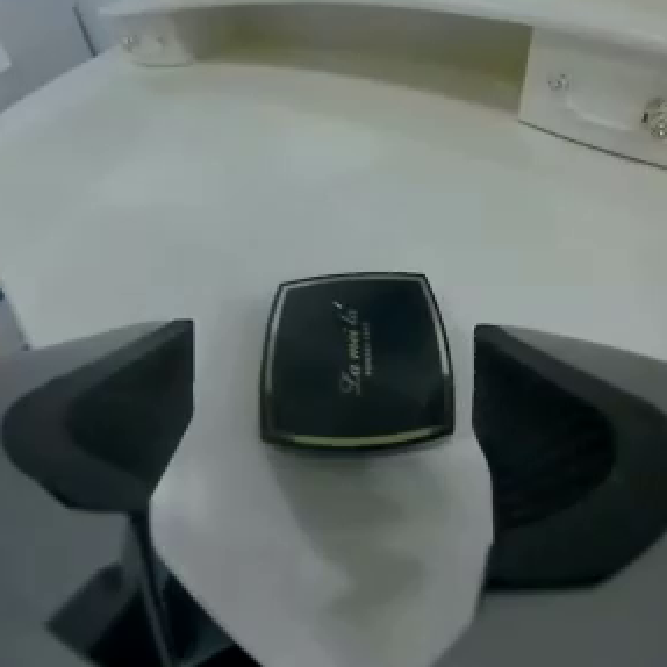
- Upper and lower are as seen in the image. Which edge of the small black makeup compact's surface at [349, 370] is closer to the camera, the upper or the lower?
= the lower edge
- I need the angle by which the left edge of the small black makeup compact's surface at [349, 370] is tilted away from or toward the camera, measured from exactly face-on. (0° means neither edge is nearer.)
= 5° away from the camera
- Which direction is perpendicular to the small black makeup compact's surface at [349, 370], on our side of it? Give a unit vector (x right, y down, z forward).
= x=-0.12, y=-0.40, z=-0.91
